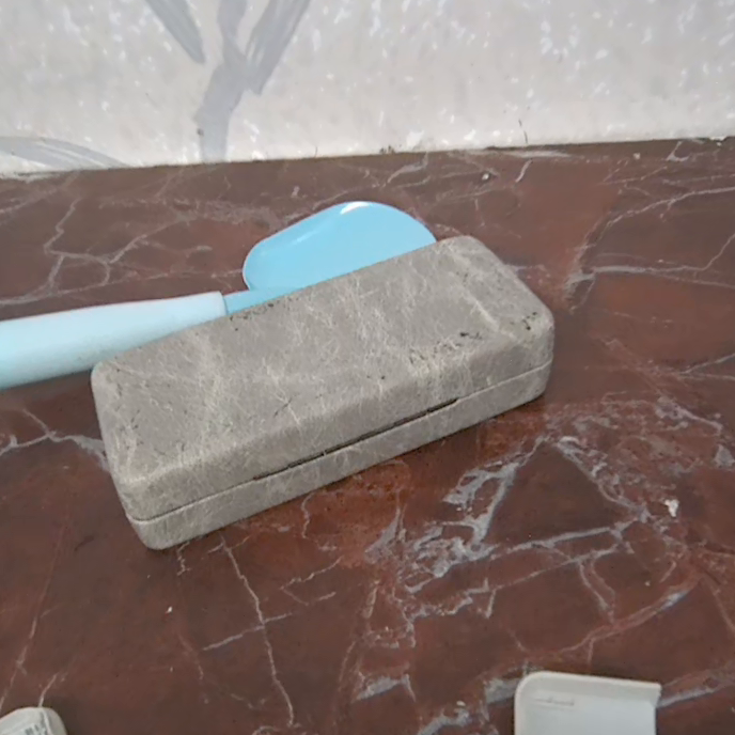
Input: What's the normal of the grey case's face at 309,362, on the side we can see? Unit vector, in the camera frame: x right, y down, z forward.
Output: (-0.07, -0.75, -0.66)
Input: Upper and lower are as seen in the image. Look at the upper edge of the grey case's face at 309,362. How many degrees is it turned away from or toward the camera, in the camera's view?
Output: Away from the camera by 49 deg.
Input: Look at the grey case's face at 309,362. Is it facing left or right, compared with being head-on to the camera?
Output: Left.
